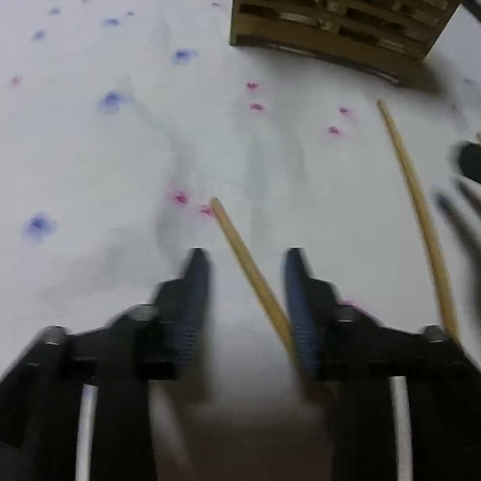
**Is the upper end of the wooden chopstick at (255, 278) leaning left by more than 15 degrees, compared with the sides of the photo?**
yes

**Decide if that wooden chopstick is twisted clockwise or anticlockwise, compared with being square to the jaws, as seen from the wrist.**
anticlockwise

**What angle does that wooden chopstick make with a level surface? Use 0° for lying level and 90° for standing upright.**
0 degrees

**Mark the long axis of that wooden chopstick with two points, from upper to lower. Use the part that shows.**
(212, 197) and (299, 358)

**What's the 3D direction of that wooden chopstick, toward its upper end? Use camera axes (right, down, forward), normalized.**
[-0.46, -0.86, 0.21]

